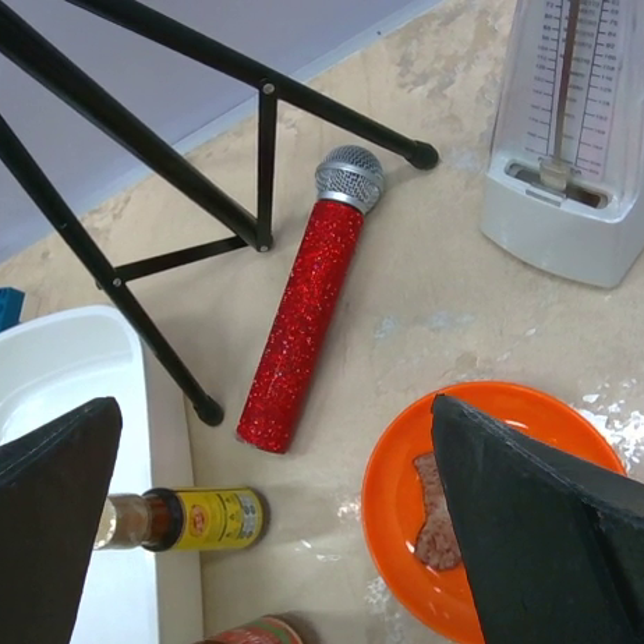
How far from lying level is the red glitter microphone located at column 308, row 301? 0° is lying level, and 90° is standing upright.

3°

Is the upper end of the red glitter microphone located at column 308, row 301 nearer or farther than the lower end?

farther

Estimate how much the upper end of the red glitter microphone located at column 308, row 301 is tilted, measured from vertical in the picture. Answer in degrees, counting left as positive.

-18

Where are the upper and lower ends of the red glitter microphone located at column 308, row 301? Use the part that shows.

column 358, row 147 and column 259, row 449

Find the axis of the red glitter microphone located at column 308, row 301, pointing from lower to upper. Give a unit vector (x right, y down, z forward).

[0.31, -0.94, 0.12]

